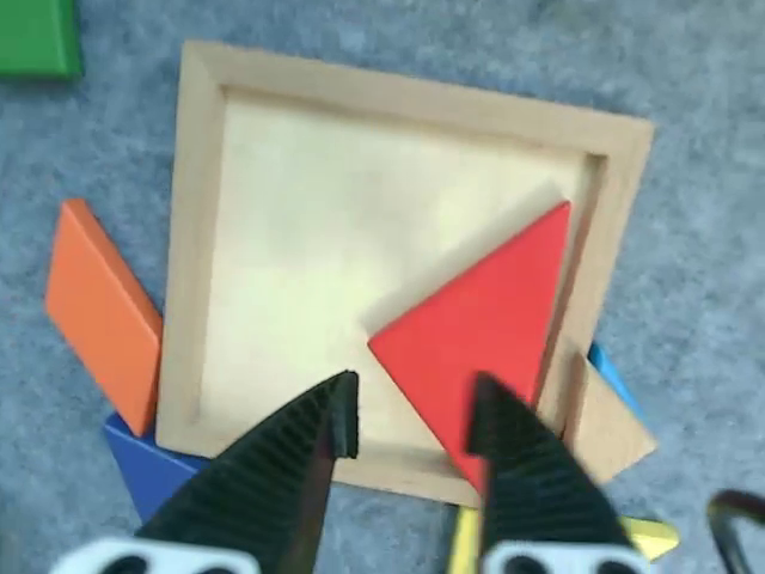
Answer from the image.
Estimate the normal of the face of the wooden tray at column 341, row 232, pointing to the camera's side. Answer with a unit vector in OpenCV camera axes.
(-0.09, 0.24, -0.97)
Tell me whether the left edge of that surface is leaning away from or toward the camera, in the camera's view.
away
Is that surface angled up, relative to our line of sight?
no
